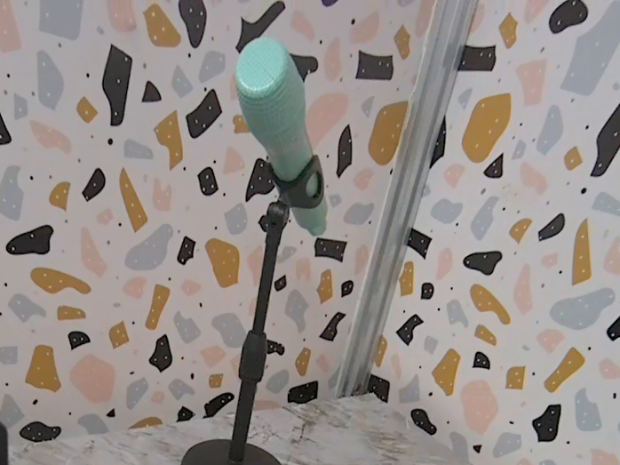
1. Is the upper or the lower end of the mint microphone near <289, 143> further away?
The lower end.
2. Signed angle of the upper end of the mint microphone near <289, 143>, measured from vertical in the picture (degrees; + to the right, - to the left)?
-17
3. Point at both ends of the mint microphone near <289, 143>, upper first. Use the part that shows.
<256, 38> and <318, 236>
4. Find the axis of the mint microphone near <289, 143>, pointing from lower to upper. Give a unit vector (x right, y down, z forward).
x=-0.18, y=-0.43, z=-0.88
